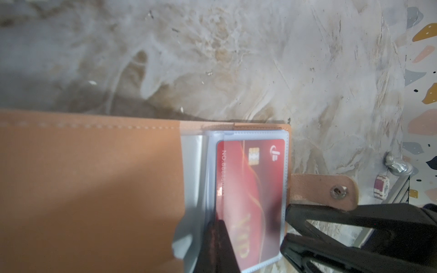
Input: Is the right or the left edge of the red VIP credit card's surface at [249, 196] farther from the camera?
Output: right
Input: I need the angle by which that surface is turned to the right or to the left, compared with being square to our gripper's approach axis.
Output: 27° right
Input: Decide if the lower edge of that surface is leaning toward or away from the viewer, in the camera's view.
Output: away
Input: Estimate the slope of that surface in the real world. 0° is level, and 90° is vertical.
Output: 5°
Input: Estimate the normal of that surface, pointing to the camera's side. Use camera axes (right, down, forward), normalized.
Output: (0.45, 0.07, -0.89)
